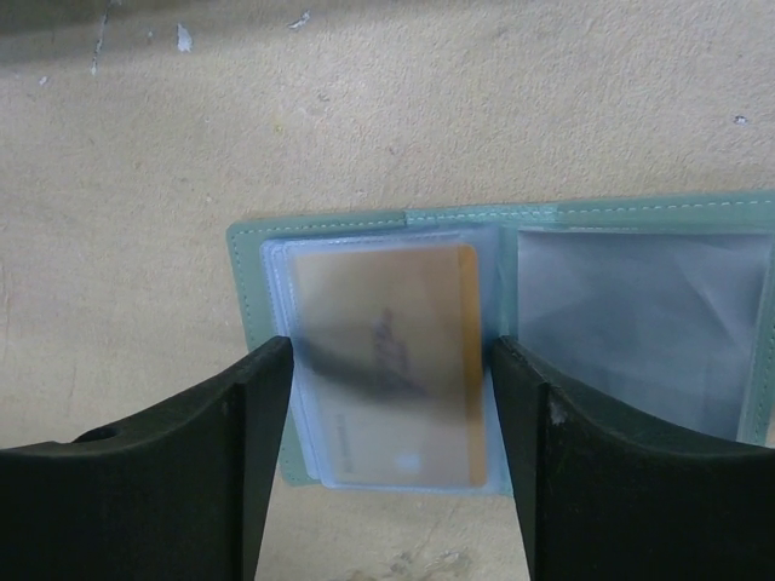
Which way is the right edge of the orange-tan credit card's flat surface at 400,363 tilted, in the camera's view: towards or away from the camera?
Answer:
towards
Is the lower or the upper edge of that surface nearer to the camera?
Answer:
upper
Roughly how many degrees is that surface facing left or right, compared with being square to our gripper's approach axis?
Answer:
11 degrees left
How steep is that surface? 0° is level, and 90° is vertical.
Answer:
1 degree
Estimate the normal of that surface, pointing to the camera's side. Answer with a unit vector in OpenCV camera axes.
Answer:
(-0.19, 0.35, -0.92)
